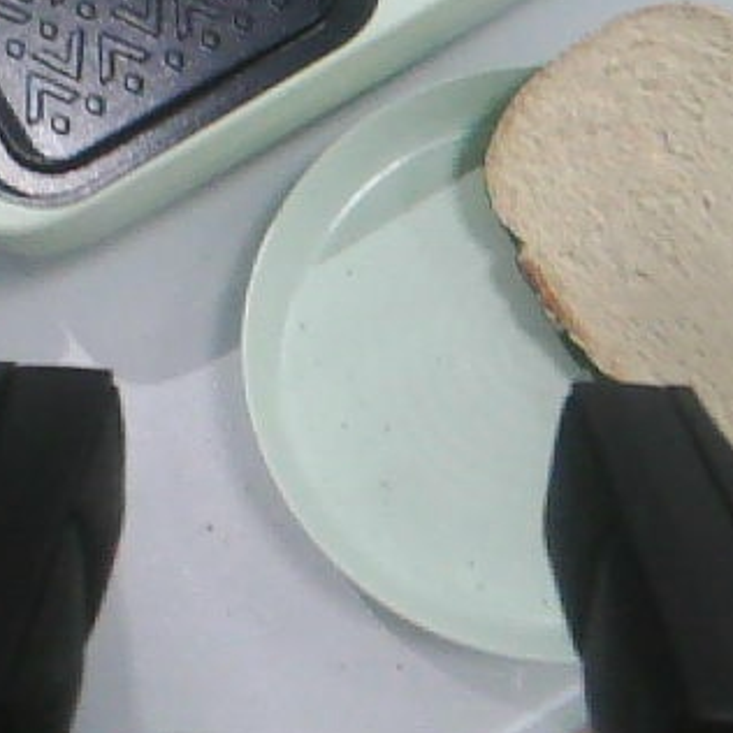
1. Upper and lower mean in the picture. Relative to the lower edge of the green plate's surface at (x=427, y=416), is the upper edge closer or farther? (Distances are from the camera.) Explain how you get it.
Normal (right, down, forward): (-0.03, -0.29, -0.96)
Result: Farther
